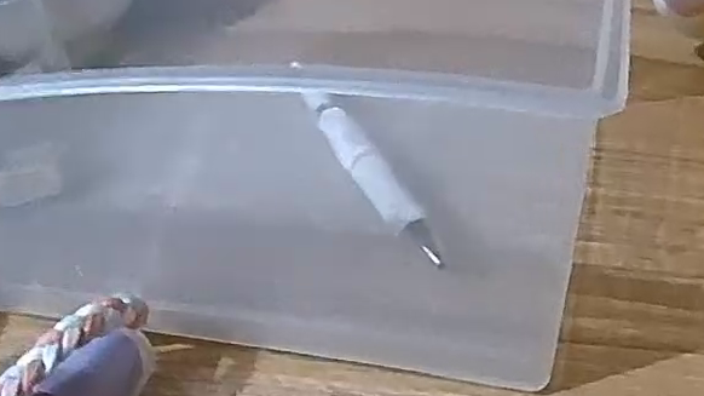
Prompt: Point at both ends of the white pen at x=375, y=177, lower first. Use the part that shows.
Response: x=442, y=266 and x=307, y=90

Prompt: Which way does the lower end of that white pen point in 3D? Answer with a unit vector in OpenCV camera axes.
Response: [0.58, 0.73, 0.37]

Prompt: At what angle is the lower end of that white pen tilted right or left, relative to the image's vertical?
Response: right by 38°

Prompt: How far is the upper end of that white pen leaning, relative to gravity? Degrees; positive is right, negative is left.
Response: -30

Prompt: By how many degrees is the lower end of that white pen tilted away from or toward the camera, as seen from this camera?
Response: away by 22°

